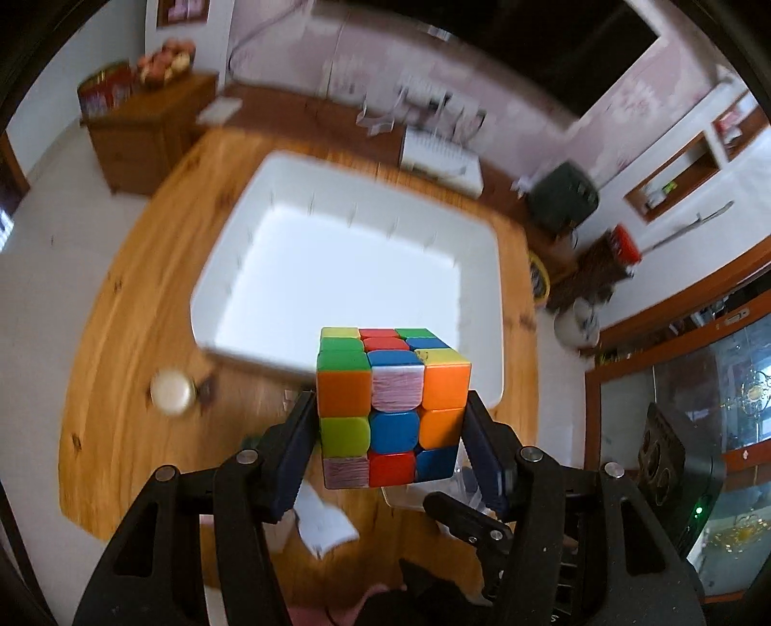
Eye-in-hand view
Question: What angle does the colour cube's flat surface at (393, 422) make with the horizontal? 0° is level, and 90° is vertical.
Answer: 33 degrees

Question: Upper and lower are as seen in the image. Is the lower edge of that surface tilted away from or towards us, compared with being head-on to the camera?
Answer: away

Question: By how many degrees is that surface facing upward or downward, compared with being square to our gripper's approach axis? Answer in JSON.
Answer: {"direction": "up", "degrees": 5}

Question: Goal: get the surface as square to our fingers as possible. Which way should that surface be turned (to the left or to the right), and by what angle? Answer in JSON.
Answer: {"turn": "left", "degrees": 9}

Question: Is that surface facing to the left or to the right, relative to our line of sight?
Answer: right

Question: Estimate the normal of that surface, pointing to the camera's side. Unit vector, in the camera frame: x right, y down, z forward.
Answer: x=0.17, y=0.15, z=-0.97

